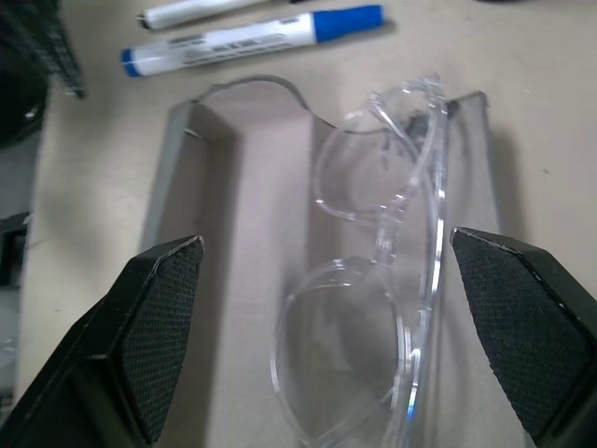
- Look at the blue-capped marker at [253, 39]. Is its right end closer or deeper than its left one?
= closer
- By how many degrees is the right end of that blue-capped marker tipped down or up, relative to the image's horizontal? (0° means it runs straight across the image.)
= 10° up
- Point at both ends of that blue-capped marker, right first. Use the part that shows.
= [382, 16] and [122, 64]
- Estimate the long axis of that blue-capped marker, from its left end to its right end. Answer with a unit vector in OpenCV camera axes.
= x=0.98, y=-0.09, z=-0.16
